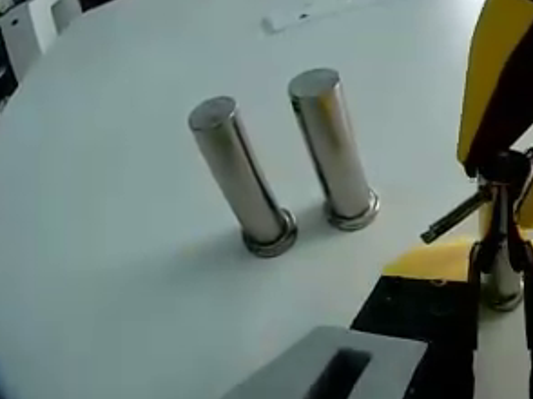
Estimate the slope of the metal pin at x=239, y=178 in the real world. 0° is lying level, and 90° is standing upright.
88°.
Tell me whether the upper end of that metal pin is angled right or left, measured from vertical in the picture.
Left.
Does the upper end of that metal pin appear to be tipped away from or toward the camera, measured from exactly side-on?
Toward.
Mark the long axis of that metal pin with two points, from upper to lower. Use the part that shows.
x=202, y=101 and x=283, y=251
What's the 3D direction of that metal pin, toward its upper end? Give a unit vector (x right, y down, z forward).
[-0.36, -0.66, -0.66]
